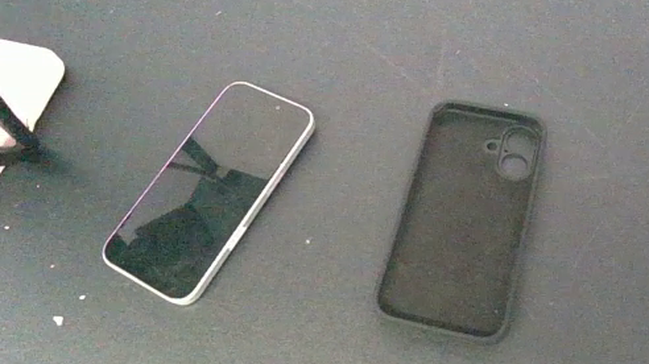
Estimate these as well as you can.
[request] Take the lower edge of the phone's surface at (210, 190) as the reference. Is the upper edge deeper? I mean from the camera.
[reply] yes
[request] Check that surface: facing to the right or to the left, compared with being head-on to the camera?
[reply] left
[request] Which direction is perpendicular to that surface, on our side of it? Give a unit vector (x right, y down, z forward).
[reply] [-0.24, -0.51, -0.83]
